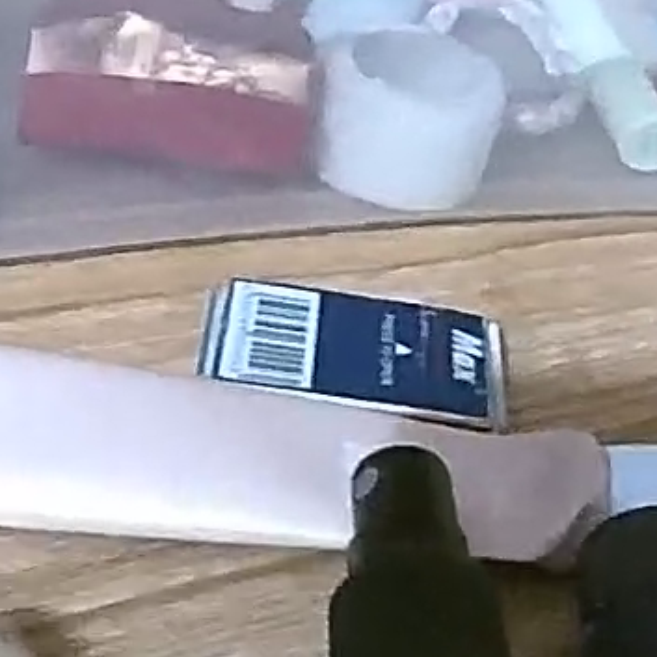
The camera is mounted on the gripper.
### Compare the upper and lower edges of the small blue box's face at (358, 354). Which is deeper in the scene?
upper

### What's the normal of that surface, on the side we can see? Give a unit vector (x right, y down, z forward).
[0.15, -0.73, -0.67]

